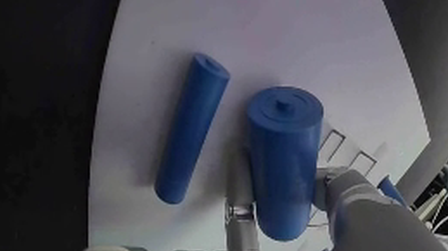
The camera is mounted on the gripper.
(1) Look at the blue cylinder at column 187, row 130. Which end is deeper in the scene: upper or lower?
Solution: lower
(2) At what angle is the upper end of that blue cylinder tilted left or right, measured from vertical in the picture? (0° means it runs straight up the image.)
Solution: 18 deg right
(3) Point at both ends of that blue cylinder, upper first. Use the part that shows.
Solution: column 212, row 60 and column 167, row 202
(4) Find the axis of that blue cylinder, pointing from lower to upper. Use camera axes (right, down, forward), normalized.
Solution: (0.41, -0.82, -0.39)
